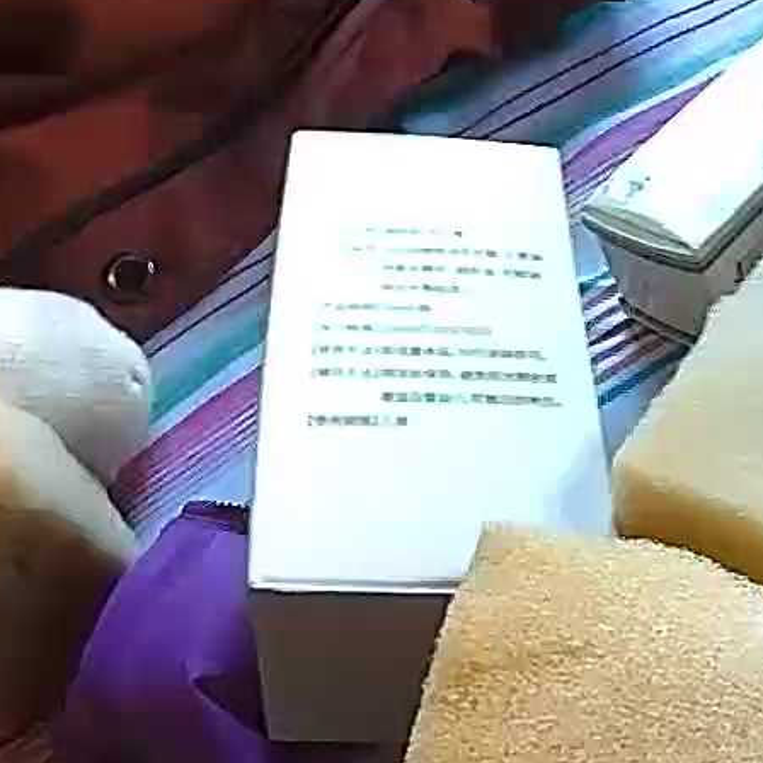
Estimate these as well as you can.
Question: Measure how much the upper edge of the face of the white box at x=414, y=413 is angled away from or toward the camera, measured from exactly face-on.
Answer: Away from the camera by 32 degrees.

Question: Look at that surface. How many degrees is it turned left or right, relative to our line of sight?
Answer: Right by 12 degrees.

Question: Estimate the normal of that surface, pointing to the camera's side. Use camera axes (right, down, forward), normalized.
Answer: x=0.15, y=-0.54, z=-0.83

